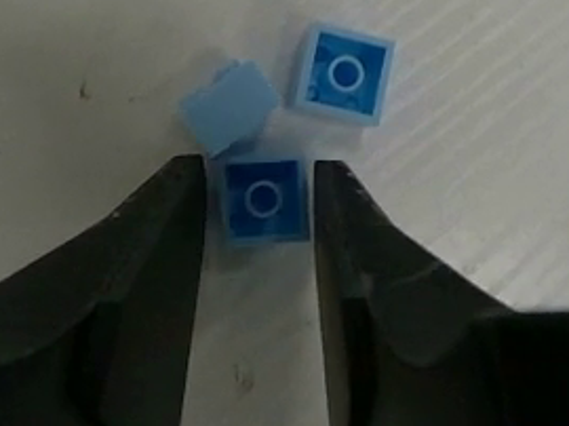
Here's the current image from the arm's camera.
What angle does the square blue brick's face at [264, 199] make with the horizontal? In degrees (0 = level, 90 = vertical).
6 degrees
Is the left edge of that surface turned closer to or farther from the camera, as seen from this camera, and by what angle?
closer by 1 degree
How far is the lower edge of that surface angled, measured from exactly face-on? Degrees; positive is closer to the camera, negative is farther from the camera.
-1
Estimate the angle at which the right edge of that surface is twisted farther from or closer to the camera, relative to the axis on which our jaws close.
farther by 3 degrees
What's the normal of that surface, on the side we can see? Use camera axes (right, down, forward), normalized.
x=0.04, y=0.04, z=-1.00
